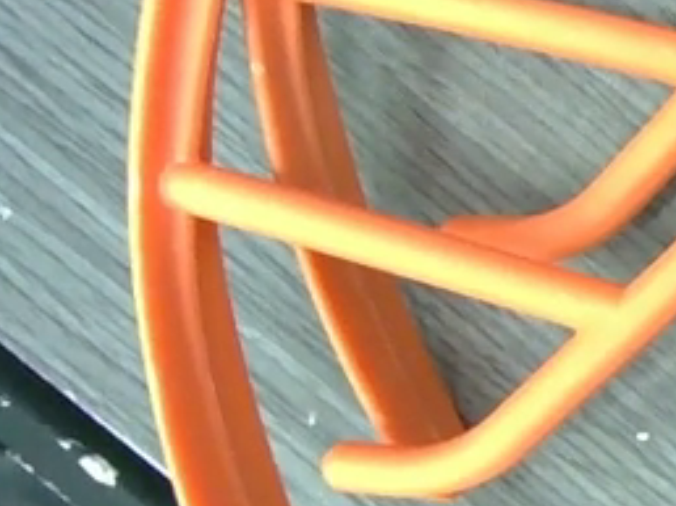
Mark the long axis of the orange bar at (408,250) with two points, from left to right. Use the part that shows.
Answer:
(160,177) and (615,311)
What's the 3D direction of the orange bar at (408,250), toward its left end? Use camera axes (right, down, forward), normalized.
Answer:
[-0.80, -0.26, 0.54]
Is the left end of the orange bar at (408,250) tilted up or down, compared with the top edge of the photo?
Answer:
Up
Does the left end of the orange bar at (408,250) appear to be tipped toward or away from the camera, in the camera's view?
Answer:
Away
